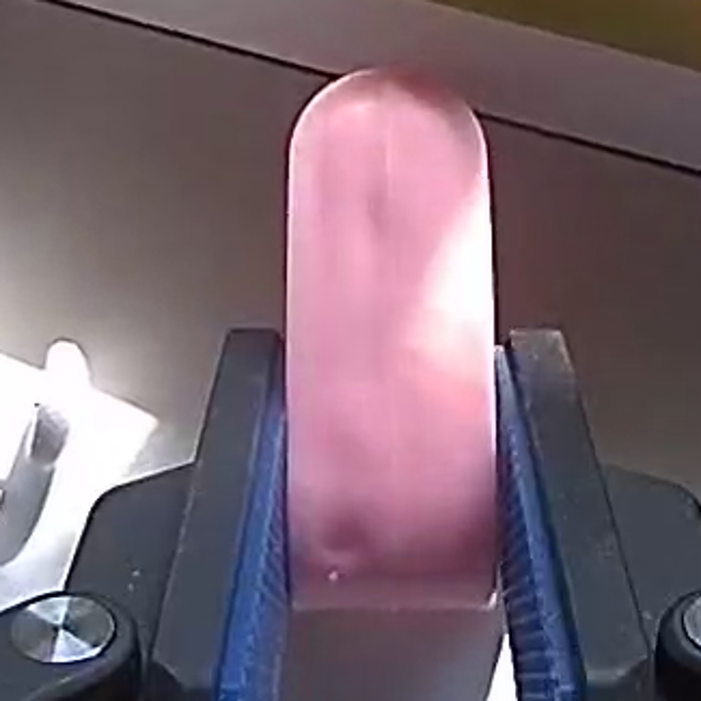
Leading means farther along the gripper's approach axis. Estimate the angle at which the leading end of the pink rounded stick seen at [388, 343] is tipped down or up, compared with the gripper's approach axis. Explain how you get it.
Ends: upper [376, 73]; lower [401, 611]
Axis, lower to upper (right, down, forward): x=-0.03, y=-0.97, z=0.26
Fingers: x=0.02, y=-0.47, z=0.88
Result: Up by 47°
